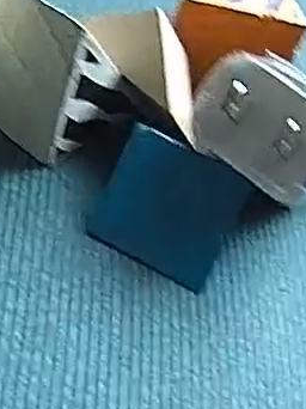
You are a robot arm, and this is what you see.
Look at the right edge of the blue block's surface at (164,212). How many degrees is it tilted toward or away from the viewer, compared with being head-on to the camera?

0 degrees

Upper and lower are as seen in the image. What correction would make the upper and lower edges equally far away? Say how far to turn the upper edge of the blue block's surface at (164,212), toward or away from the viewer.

turn it 1 degree away from the viewer

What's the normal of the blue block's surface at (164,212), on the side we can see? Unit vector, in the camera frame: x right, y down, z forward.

x=-0.02, y=0.01, z=-1.00

